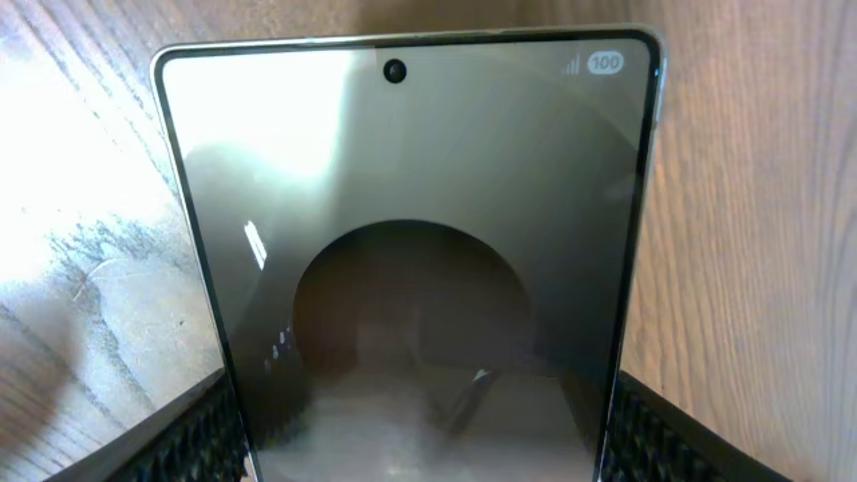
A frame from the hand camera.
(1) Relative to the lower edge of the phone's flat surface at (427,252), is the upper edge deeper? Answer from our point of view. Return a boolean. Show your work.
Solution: Normal (right, down, forward): x=-0.02, y=0.38, z=-0.93
Result: False
